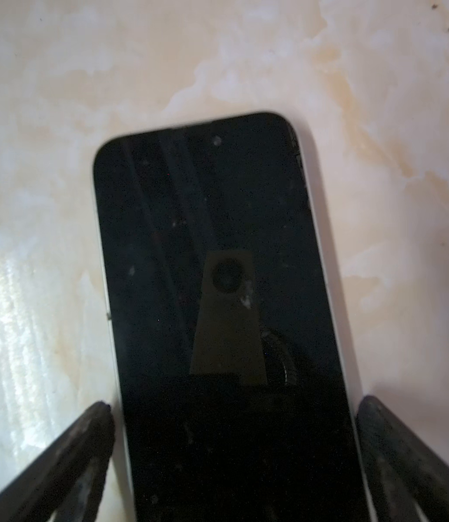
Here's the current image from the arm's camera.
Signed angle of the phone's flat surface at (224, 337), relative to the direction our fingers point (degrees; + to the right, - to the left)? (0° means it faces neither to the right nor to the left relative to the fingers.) 0
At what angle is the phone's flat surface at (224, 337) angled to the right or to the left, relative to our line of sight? Left by 1 degree.
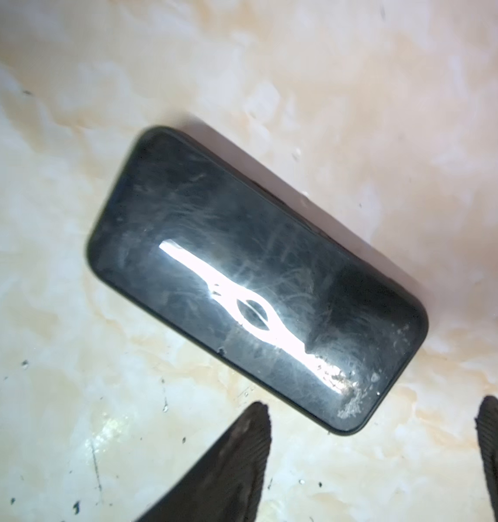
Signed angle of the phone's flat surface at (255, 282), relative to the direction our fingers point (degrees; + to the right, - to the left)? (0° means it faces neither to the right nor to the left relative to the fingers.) -2
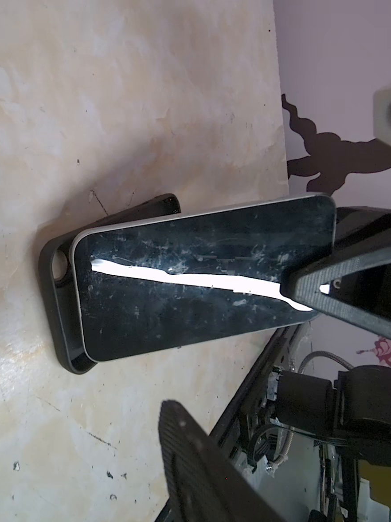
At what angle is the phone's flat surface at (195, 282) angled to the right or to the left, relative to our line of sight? Right by 32 degrees.
